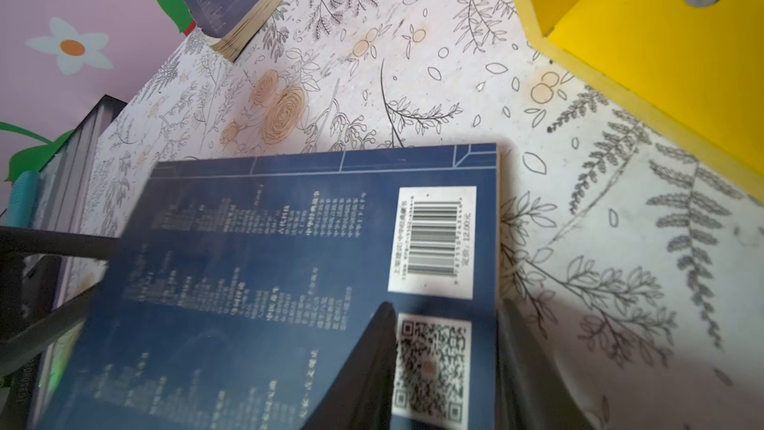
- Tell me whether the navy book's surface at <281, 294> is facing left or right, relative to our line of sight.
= left
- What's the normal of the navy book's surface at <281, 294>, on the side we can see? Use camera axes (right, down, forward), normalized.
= (-0.48, -0.23, -0.85)
